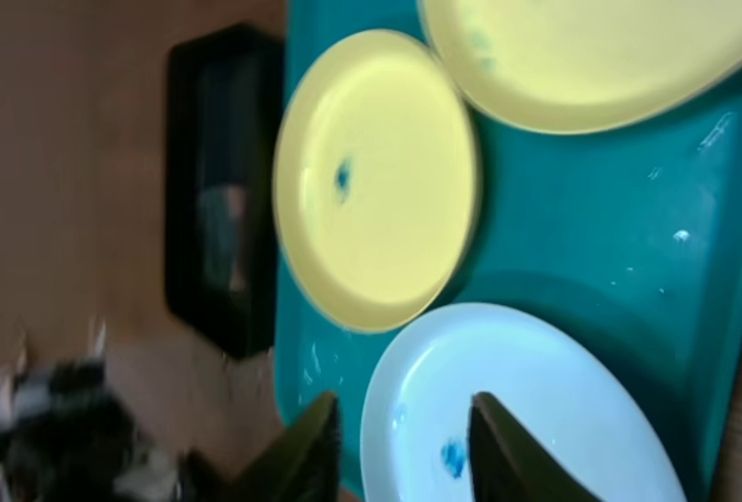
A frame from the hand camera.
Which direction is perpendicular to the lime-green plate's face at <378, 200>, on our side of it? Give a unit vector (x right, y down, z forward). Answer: (-0.72, 0.08, -0.69)
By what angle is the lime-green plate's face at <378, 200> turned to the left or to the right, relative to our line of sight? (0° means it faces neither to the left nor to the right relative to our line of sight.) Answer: 45° to the left
